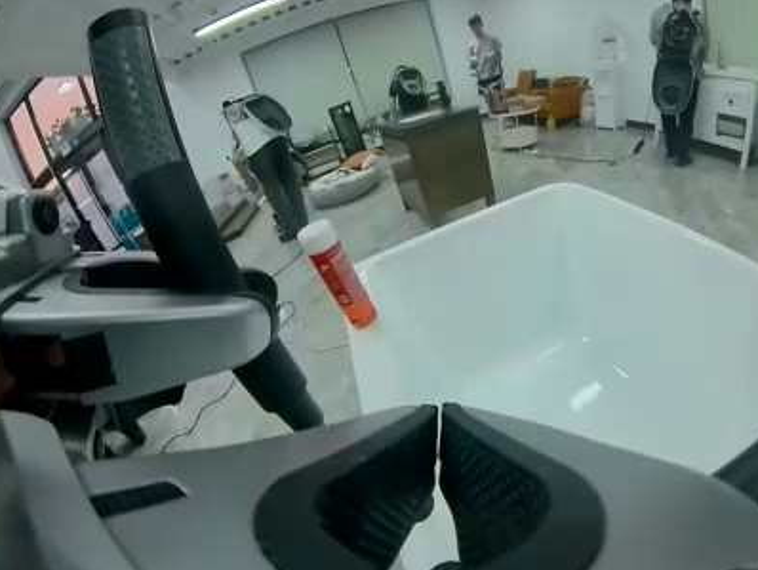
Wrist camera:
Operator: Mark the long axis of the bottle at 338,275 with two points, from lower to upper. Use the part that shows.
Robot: 368,325 and 310,223
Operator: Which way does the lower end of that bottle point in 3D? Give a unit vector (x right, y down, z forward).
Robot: x=0.38, y=0.76, z=0.53
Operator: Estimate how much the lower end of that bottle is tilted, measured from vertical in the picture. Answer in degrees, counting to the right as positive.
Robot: 30
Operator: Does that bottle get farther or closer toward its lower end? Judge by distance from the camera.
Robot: farther
